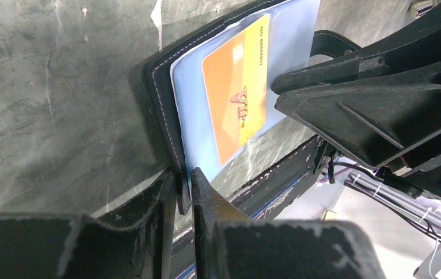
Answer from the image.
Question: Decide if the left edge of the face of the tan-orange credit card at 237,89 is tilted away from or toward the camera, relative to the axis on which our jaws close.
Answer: Toward

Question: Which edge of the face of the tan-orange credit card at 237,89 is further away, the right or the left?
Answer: Right

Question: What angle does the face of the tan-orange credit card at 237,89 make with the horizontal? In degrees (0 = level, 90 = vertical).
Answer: 4°

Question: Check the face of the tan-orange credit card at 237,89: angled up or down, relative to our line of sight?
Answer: Down

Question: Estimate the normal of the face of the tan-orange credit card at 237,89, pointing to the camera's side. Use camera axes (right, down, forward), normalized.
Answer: (0.76, 0.39, -0.52)

